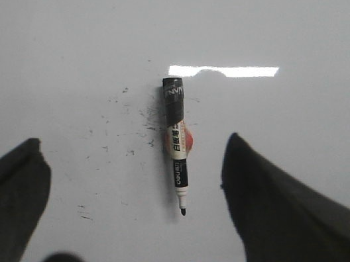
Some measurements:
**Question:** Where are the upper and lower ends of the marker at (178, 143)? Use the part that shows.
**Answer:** (173, 77) and (183, 215)

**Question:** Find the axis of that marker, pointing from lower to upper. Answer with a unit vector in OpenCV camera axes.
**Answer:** (-0.06, -0.99, -0.16)

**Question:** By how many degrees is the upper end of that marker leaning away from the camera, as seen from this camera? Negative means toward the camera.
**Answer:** -12

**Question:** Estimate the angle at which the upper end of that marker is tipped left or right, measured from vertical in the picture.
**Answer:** Left by 4°

